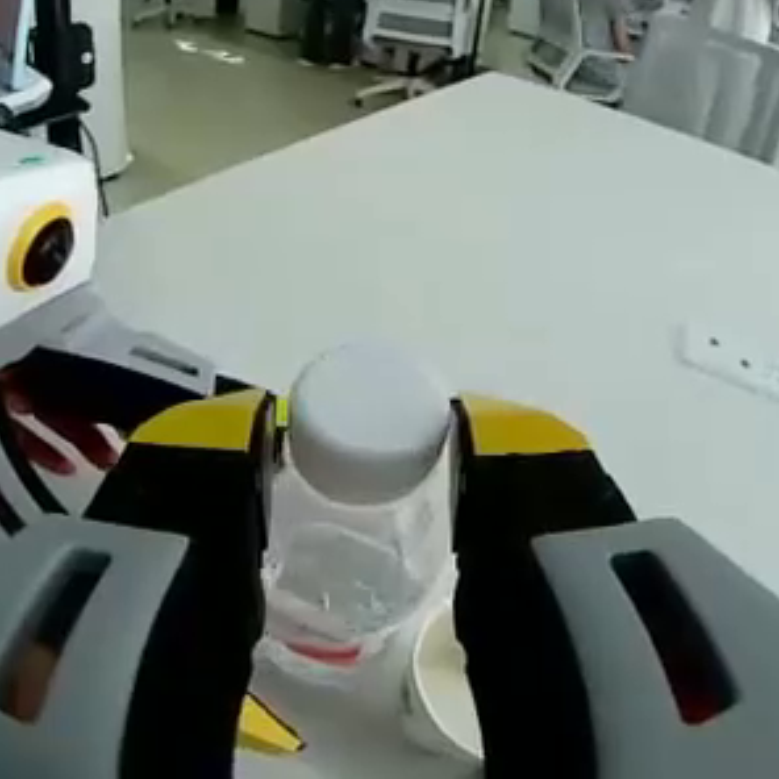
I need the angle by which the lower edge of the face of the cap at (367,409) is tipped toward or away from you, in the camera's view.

21 degrees toward me

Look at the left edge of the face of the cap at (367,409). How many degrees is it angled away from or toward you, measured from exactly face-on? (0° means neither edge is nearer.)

6 degrees toward me

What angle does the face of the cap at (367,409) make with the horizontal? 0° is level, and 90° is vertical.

18 degrees

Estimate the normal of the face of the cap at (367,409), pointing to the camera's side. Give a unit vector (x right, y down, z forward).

[0.14, -0.39, -0.91]

